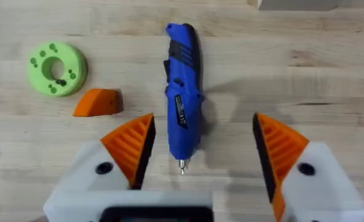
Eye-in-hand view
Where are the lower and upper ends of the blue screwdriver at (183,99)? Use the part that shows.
(183,174) and (184,23)
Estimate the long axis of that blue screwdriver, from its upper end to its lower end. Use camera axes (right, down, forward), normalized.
(-0.01, 1.00, -0.02)
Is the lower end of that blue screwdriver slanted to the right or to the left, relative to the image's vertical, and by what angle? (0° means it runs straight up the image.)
0°.
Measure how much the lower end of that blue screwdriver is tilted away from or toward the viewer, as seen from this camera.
4° toward.
